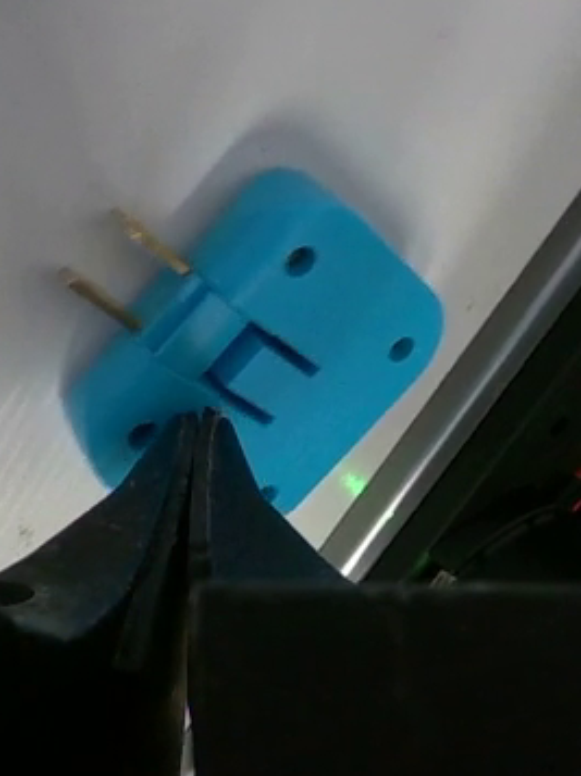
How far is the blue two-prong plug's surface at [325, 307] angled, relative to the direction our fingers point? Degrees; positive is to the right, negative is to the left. 26
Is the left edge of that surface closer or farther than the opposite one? Closer.
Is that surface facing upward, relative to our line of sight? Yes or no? No.
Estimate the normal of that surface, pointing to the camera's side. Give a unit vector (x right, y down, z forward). x=0.47, y=0.57, z=-0.68
